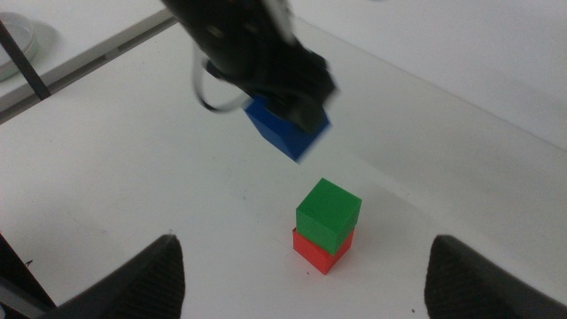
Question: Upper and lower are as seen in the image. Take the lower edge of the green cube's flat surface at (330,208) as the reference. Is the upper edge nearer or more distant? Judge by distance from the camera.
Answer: more distant

